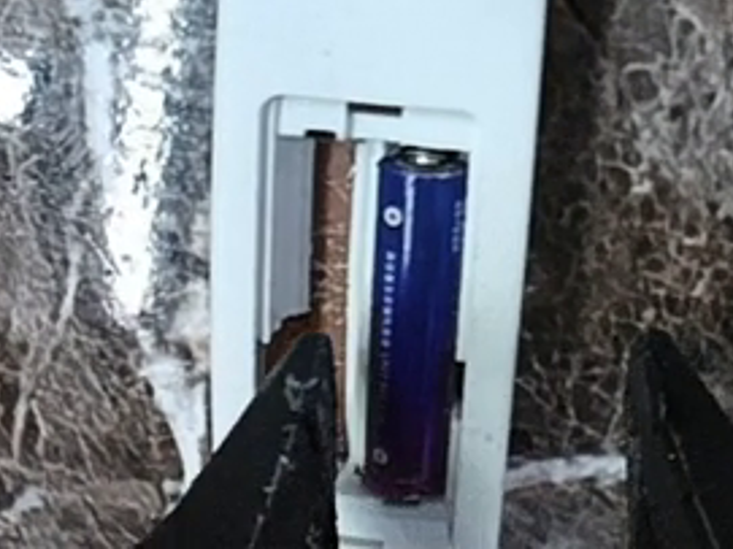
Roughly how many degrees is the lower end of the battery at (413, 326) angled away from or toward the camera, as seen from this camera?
25 deg away

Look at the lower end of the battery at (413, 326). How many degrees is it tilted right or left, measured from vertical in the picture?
5 deg left

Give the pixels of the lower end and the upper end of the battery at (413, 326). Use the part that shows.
(399, 502) and (428, 150)

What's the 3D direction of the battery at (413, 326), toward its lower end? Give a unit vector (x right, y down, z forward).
(-0.07, 0.93, 0.36)

